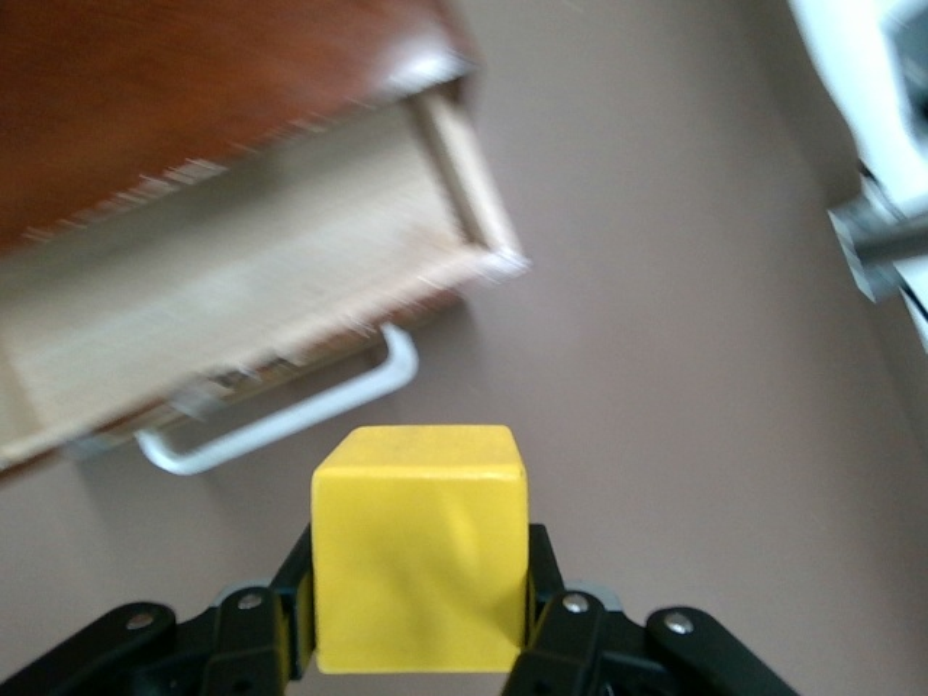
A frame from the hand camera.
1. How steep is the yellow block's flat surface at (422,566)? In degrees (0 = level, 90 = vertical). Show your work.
Normal (right, down, forward): [0.06, 0.02, -1.00]
Up: [0.06, 0.00, -1.00]
Result: 1 degree
